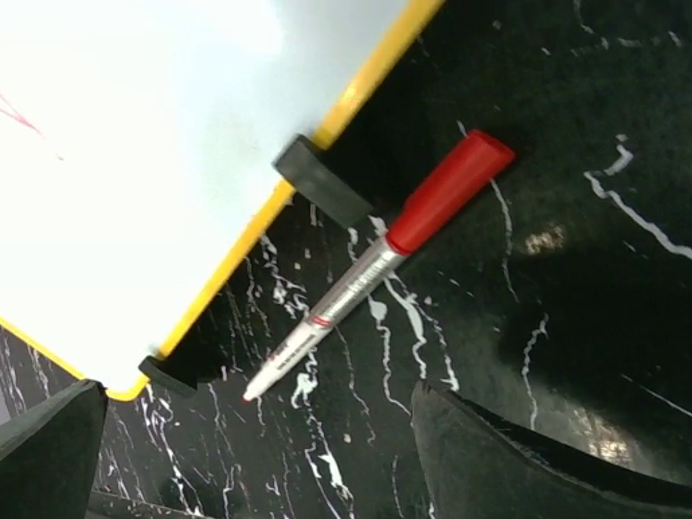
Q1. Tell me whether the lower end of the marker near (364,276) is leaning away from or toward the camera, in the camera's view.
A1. away

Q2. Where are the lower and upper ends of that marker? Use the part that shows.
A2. (243,398) and (499,139)

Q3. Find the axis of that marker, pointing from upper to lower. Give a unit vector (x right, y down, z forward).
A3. x=-0.54, y=0.59, z=0.60

